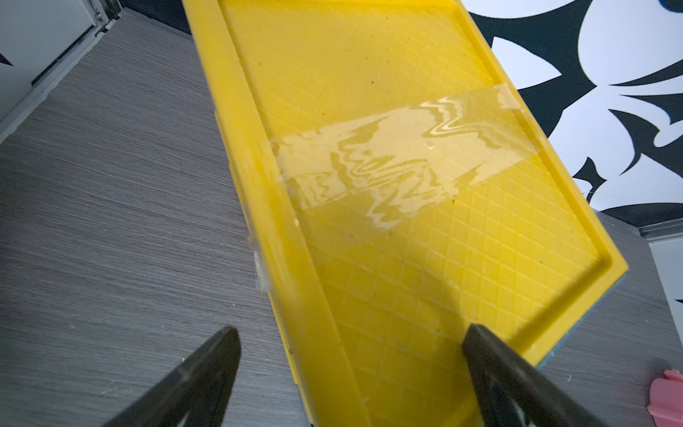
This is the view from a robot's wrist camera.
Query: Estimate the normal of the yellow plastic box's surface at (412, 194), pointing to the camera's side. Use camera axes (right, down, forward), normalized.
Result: x=0.26, y=-0.32, z=-0.91
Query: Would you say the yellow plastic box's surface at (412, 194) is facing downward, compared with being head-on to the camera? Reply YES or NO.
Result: NO
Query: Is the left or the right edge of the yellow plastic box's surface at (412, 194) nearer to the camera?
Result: left
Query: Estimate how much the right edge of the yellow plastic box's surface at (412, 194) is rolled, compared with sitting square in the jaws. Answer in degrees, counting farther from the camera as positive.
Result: 17
